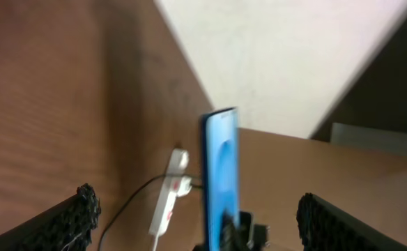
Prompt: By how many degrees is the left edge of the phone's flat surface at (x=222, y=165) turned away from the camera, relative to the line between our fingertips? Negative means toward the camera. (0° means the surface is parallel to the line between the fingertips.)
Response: -62

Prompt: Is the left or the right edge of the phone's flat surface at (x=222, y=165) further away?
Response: right

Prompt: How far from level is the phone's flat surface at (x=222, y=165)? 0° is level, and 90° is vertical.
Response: 13°

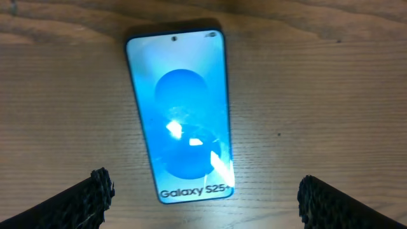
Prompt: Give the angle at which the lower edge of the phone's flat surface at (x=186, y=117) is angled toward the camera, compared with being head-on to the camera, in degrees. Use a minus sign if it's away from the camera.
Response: -21

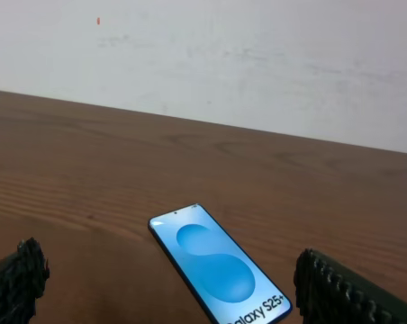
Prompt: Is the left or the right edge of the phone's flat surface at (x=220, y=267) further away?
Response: right

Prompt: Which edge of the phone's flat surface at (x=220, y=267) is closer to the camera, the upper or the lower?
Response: lower

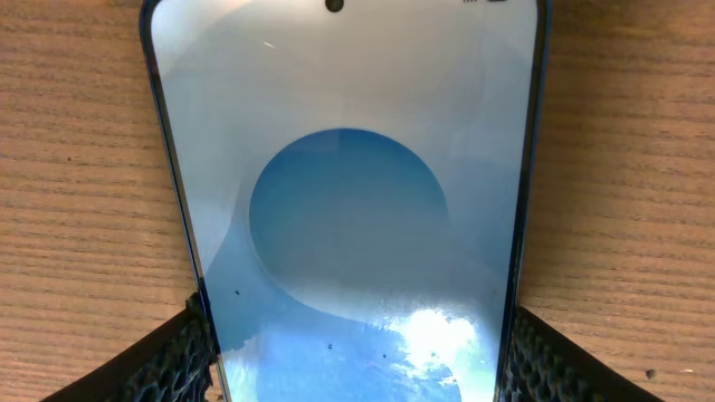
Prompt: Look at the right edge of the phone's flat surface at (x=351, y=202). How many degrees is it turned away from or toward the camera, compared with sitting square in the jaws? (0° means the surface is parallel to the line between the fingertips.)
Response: toward by 4°

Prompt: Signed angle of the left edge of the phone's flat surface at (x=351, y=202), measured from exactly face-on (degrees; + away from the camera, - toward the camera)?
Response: 5

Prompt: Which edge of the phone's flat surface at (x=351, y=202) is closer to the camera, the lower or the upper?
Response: upper

